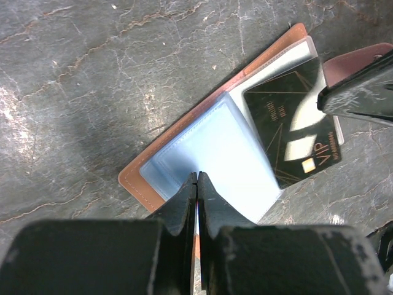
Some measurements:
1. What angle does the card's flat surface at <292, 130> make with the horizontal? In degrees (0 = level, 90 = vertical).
11 degrees
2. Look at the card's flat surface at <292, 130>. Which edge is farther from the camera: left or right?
the right edge
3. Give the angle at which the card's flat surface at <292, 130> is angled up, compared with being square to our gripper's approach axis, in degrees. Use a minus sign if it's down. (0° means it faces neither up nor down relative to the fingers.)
33
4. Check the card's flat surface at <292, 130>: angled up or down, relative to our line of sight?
down
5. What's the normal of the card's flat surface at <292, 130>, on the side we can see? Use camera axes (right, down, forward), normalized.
x=0.24, y=0.26, z=-0.93
